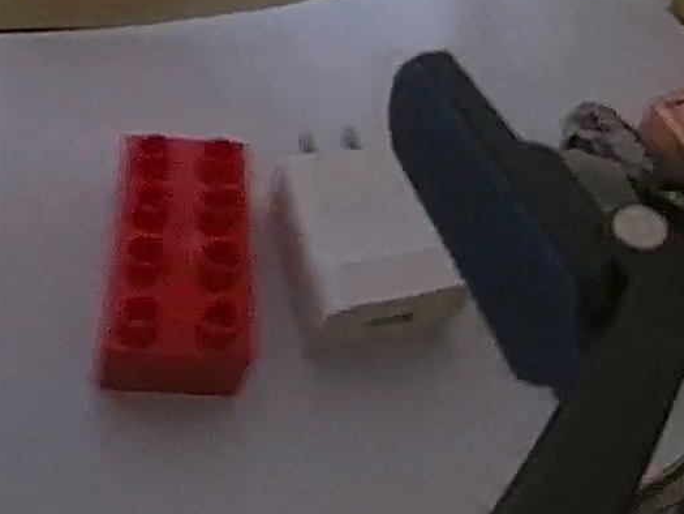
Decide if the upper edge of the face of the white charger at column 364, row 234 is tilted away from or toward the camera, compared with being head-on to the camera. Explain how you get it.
Normal (right, down, forward): x=0.19, y=-0.57, z=-0.80
Result: away
